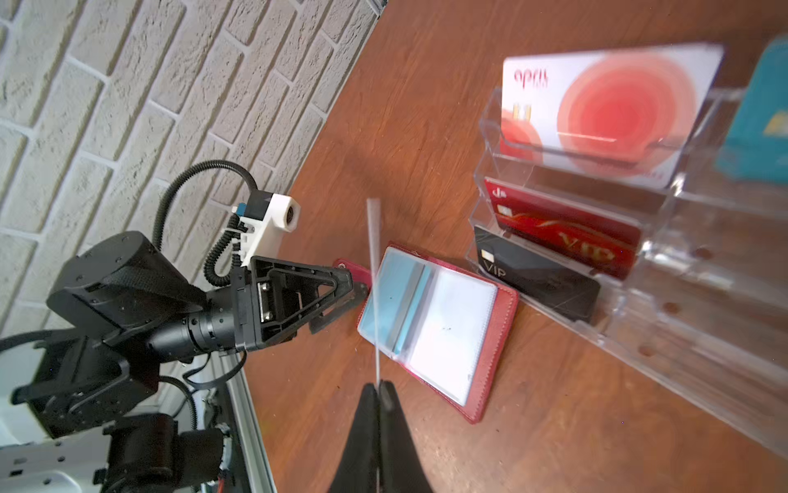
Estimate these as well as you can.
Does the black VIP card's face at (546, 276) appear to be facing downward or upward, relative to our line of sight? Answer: Down
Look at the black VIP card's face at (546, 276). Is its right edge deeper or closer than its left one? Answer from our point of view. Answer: Closer
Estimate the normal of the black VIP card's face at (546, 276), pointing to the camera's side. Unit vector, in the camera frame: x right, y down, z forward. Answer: [-0.72, 0.63, -0.29]
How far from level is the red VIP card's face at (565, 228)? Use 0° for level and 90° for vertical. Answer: 76°
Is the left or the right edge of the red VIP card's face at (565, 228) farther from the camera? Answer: Left
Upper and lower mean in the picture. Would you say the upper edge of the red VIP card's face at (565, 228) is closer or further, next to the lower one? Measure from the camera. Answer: Closer
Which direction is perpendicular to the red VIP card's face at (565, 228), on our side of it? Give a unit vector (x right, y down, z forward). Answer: [-0.59, 0.79, -0.16]
